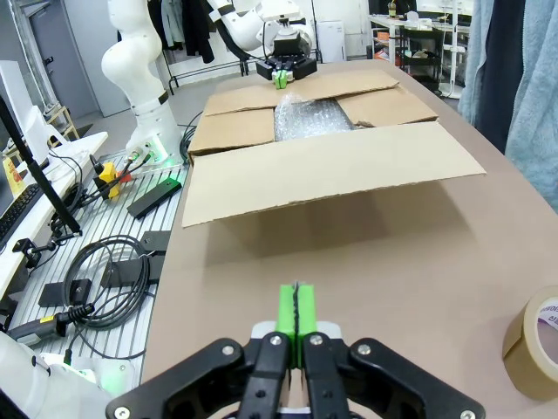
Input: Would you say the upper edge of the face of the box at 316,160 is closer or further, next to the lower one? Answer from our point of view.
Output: further
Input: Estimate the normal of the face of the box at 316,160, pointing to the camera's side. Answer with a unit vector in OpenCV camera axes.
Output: (-0.15, -0.74, -0.65)
